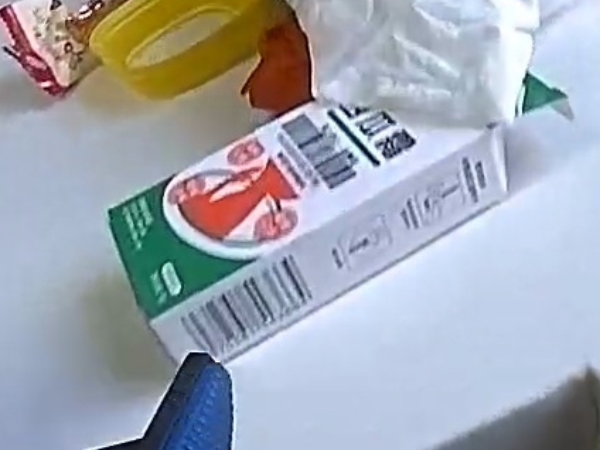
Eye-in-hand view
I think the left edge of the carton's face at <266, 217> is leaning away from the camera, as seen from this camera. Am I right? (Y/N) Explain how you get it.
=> Normal (right, down, forward): x=-0.32, y=-0.69, z=-0.65
Result: Y
